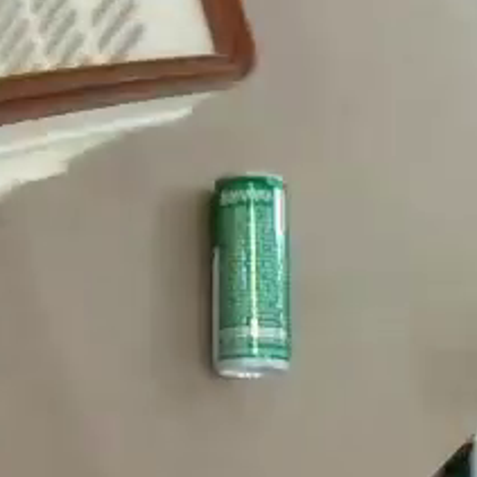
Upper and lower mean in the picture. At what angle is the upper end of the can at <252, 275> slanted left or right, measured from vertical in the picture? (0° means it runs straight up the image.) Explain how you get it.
Ends: upper <251, 174>; lower <253, 376>
Result: Left by 1 deg.
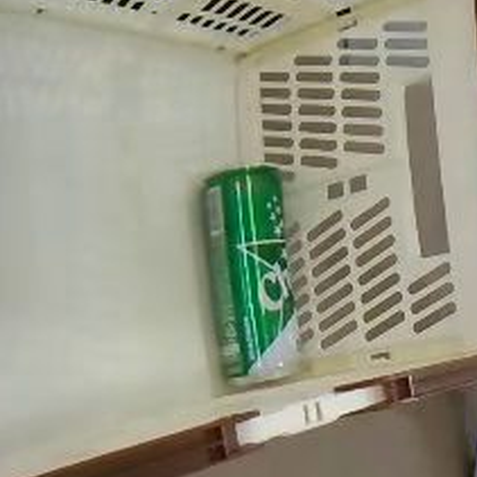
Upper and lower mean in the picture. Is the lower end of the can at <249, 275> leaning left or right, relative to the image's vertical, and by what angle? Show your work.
Ends: lower <264, 381>; upper <238, 168>
Result: Right by 7 deg.
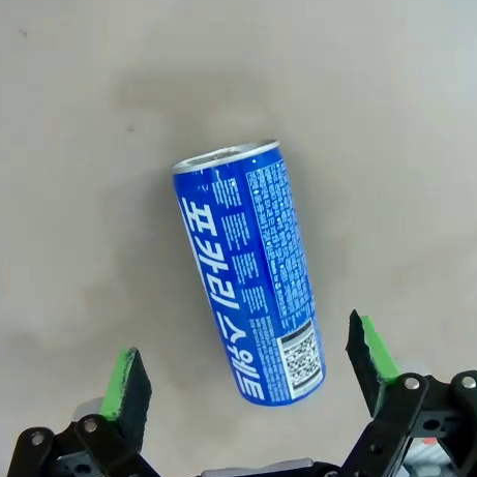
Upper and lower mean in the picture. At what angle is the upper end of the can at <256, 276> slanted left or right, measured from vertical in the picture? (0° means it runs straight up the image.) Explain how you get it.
Ends: upper <224, 148>; lower <287, 405>
Result: Left by 14 deg.
